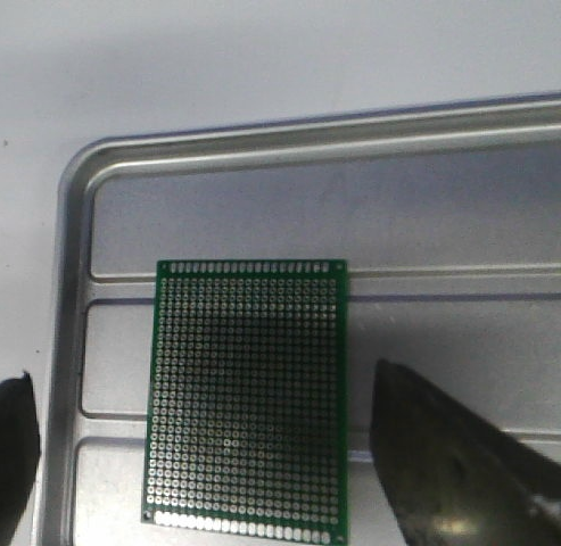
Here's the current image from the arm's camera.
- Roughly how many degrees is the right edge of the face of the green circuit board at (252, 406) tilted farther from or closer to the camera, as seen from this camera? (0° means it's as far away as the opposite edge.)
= 9° closer to the camera
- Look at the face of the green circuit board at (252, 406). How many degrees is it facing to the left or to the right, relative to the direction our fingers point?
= 17° to the left
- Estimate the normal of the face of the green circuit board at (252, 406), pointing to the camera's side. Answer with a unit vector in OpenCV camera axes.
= [-0.11, -0.19, -0.98]
